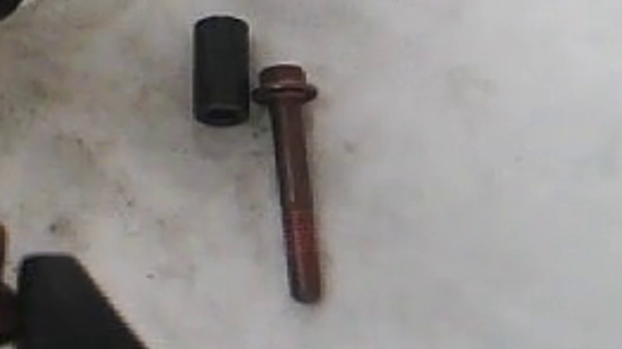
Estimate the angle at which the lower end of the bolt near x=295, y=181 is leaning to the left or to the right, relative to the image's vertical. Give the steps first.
Ends: lower x=309, y=302; upper x=282, y=65
Result: Right by 6 deg.
